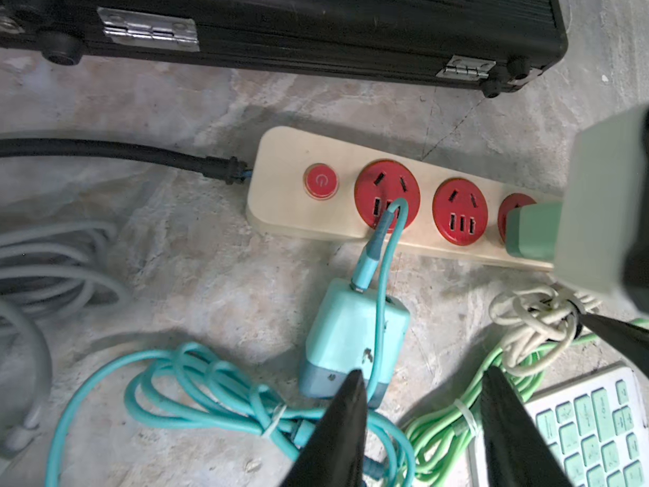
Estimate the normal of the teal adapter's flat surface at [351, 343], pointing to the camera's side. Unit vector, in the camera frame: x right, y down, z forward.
(0.04, 0.07, -1.00)
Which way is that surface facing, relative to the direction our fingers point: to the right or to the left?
right
